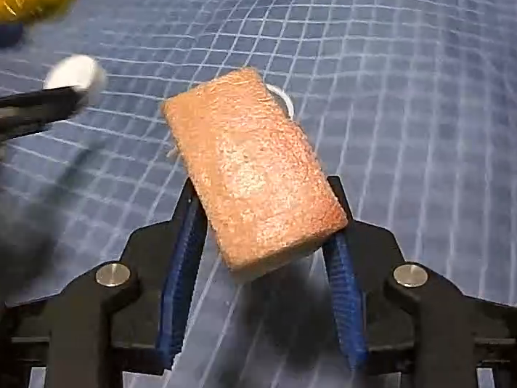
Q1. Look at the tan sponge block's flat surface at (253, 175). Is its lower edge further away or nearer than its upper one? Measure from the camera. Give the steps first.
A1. Normal (right, down, forward): x=-0.14, y=-0.47, z=-0.87
Result: Nearer

